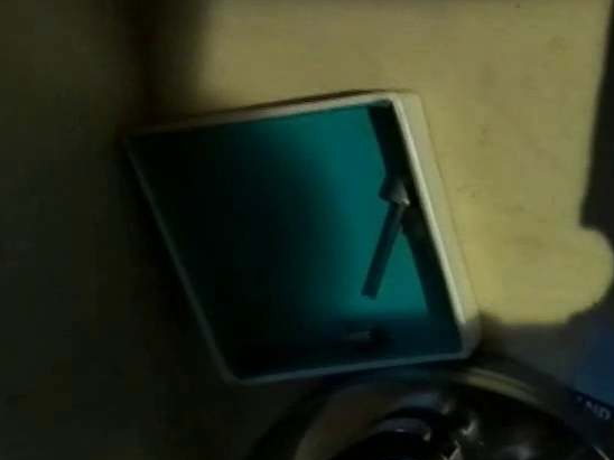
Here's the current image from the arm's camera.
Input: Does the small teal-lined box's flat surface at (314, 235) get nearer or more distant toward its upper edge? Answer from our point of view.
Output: nearer
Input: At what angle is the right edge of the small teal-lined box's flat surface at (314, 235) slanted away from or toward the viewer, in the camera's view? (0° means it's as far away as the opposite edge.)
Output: toward the viewer by 21 degrees
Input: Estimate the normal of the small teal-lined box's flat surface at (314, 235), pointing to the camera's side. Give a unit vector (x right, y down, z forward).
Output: [-0.36, 0.24, -0.90]
